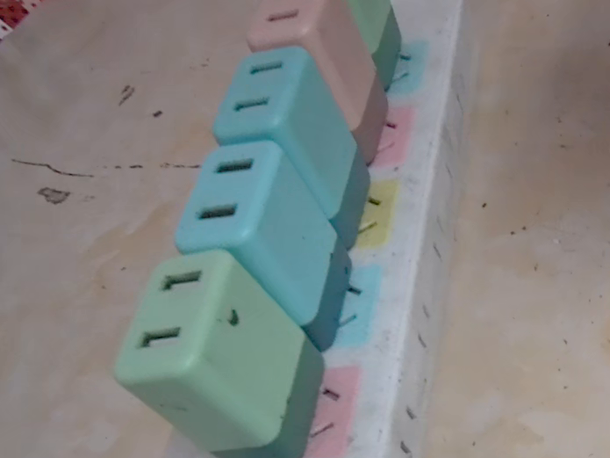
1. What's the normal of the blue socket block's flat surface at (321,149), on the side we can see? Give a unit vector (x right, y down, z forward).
[0.84, -0.18, -0.52]
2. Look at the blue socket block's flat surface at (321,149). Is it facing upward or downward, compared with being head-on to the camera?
up
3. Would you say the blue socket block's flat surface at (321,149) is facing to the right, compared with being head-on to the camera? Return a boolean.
true
